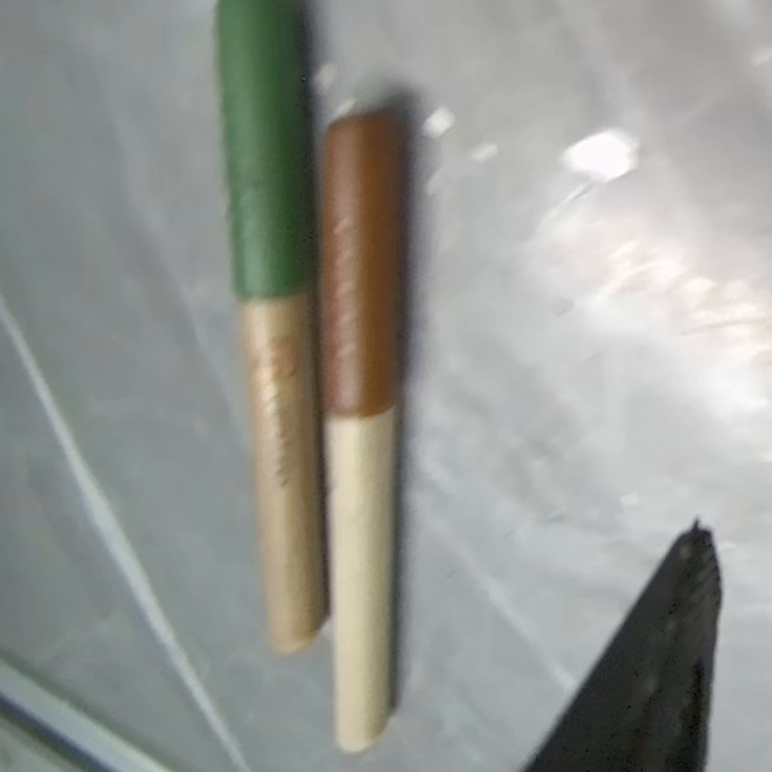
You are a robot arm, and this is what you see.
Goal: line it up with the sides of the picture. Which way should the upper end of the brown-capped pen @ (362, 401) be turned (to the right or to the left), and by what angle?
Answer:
0°
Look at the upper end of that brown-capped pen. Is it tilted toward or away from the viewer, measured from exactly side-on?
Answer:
toward
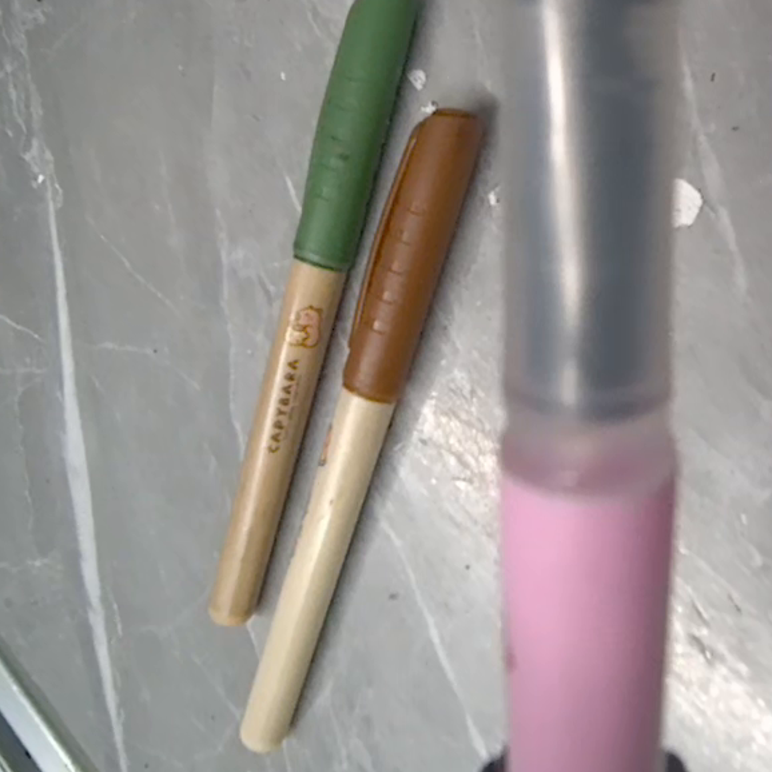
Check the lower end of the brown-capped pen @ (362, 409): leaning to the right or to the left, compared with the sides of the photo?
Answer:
left
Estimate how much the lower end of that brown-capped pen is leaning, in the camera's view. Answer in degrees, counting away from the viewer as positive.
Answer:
20
